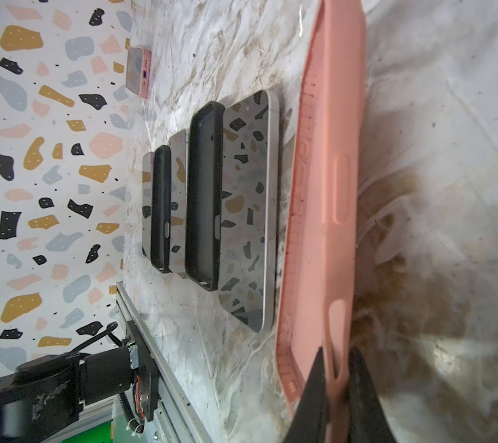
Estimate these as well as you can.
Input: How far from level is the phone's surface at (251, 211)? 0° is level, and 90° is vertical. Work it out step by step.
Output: Normal (right, down, forward): [-0.80, 0.01, -0.60]
Up: [-0.88, -0.01, -0.47]
Result: 9 degrees
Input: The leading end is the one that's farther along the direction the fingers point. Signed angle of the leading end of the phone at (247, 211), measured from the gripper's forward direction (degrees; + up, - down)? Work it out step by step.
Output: Ends: upper (247, 86); lower (247, 332)
Axis, lower to upper (right, down, forward): [0.00, -1.00, -0.02]
Fingers: [0.29, -0.46, 0.84]
Result: 64
